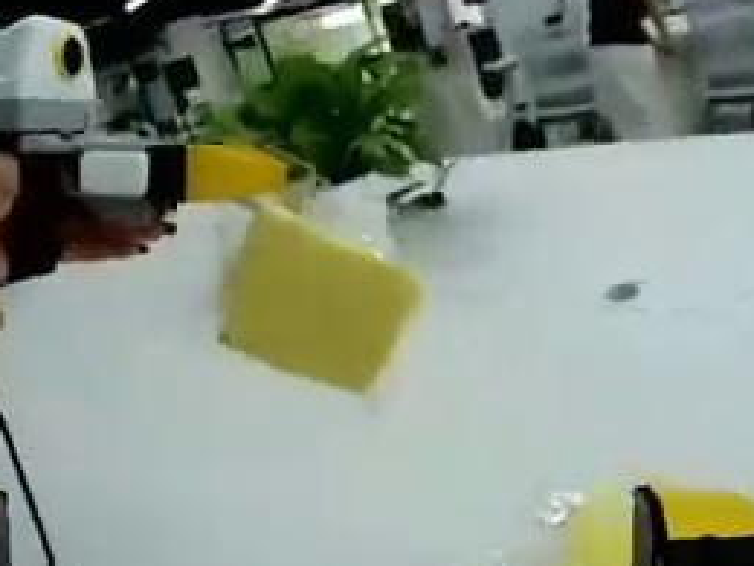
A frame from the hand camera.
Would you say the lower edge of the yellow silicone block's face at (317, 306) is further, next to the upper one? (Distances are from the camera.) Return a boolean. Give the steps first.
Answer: Normal (right, down, forward): [0.03, 0.13, -0.99]
Result: True
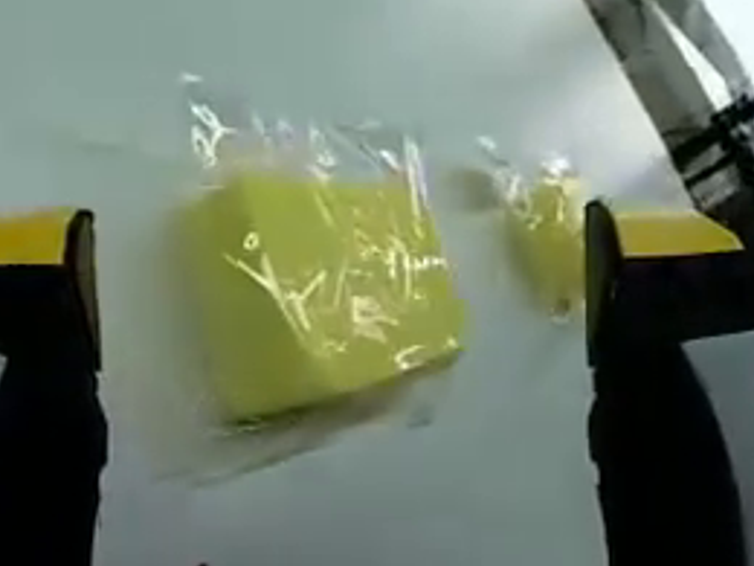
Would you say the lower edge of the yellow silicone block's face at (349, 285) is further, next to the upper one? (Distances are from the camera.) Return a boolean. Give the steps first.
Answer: Normal (right, down, forward): [0.70, -0.34, -0.62]
Result: False
